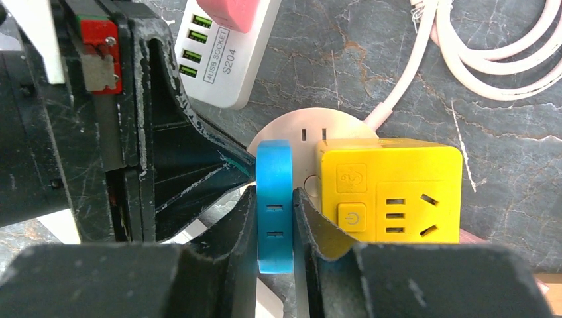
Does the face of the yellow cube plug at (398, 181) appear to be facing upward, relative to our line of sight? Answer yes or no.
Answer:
No.
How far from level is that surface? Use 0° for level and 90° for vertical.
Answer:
5°.
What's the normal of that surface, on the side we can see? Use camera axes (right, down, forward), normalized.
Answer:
x=-0.03, y=0.10, z=-0.99
